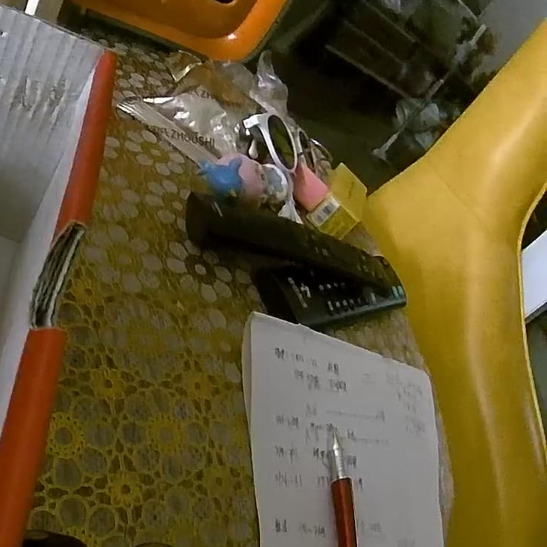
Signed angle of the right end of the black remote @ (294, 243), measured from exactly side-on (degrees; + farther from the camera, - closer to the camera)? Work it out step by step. Ends: right (400, 279); left (185, 212)
Axis, left to right (right, down, forward): (0.75, 0.17, 0.64)
Result: 43
